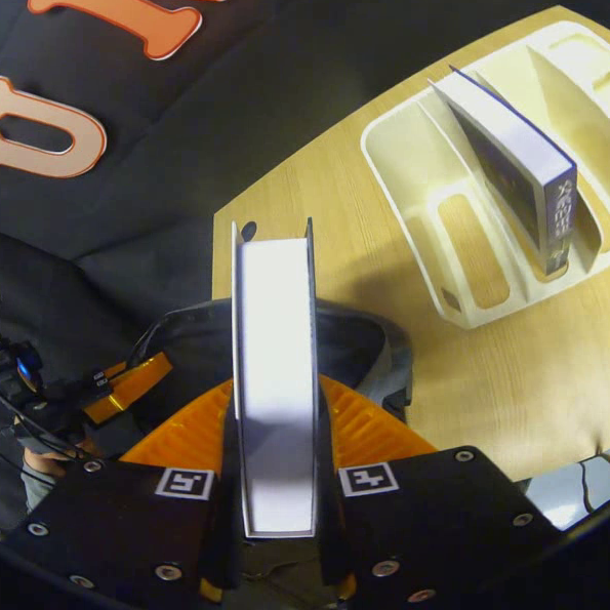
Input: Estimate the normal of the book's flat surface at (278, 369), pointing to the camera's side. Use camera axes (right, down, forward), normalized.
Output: x=0.00, y=-0.07, z=-1.00
